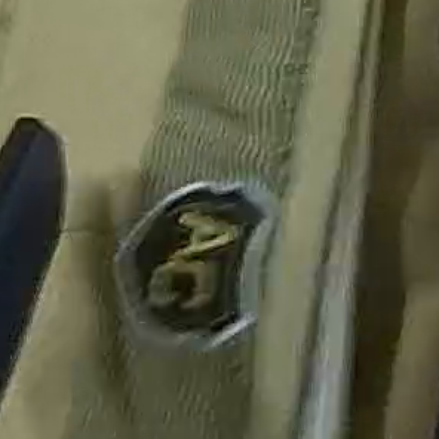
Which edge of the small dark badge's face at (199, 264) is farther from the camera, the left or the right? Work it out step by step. Normal (right, down, forward): (-0.64, -0.28, -0.71)
Result: left
